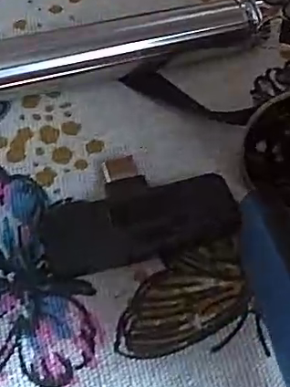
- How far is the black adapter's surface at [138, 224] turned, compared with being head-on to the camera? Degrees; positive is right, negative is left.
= 7
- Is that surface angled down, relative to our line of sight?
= Nope.
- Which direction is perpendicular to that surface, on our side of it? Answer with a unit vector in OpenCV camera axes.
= (0.12, -0.45, -0.89)
